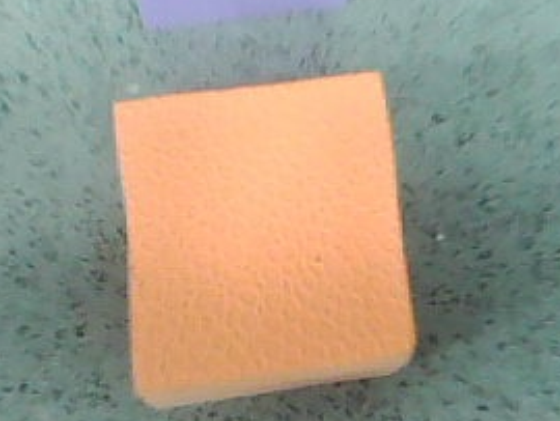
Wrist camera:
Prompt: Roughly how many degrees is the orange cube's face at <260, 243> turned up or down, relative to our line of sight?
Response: up by 10°

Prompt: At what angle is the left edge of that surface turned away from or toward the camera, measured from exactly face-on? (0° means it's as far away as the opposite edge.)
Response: toward by 1°

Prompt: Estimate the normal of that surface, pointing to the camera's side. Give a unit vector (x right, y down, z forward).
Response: [0.04, -0.20, -0.98]

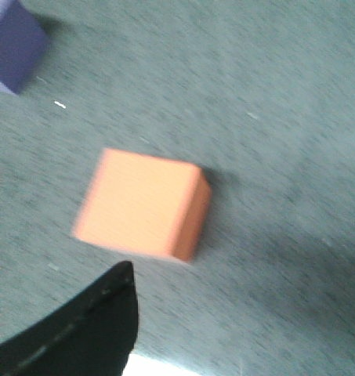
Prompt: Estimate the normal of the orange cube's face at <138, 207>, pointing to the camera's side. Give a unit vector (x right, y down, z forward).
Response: [-0.18, -0.31, -0.93]

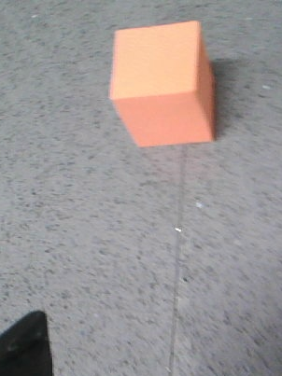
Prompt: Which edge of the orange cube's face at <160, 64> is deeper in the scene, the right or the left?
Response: left

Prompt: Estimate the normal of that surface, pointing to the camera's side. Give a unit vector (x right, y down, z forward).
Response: [-0.28, -0.44, -0.85]

